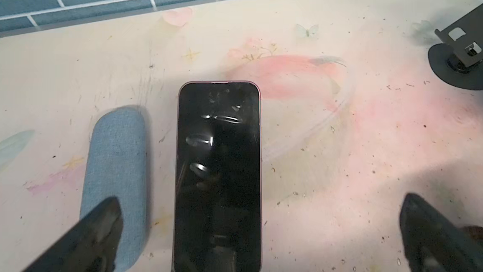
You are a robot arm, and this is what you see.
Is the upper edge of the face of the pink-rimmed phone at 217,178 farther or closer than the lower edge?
Closer
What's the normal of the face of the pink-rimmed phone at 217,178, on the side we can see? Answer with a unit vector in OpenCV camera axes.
x=-0.05, y=0.12, z=-0.99
